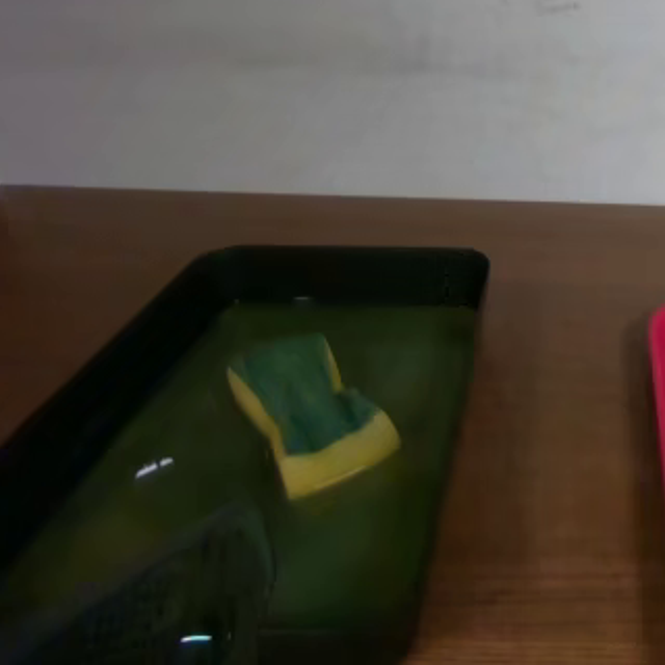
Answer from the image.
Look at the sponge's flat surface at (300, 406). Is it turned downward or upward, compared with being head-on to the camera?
upward

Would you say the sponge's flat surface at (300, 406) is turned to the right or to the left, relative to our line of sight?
to the left

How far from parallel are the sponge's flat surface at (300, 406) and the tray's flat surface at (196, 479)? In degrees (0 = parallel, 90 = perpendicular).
8°

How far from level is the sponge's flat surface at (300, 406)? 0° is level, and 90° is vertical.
8°

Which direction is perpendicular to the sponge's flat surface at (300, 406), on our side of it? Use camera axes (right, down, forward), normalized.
[-0.07, -0.78, -0.63]

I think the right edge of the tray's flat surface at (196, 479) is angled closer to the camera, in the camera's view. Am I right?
yes

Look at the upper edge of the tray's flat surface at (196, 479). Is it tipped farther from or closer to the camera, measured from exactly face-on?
farther from the camera

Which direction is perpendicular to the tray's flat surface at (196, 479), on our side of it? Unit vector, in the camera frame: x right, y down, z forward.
[-0.17, -0.83, -0.53]

